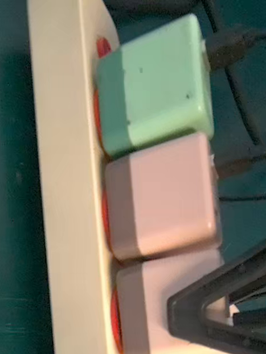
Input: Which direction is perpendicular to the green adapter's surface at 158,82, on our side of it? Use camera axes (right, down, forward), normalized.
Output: x=-0.26, y=-0.42, z=-0.87
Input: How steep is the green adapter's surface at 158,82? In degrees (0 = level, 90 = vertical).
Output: 55 deg
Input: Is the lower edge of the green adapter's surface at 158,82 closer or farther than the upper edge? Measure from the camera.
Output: Closer
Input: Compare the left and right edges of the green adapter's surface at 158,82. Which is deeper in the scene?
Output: Left
